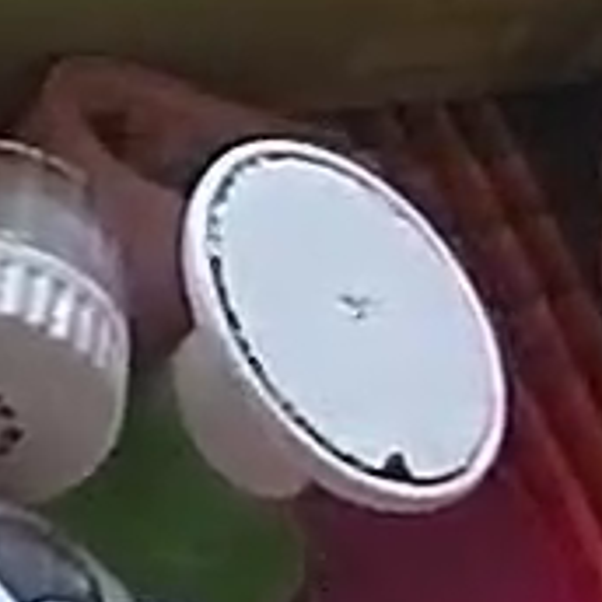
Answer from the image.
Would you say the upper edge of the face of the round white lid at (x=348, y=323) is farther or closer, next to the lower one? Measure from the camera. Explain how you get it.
Normal (right, down, forward): [0.61, -0.53, -0.59]
Result: farther
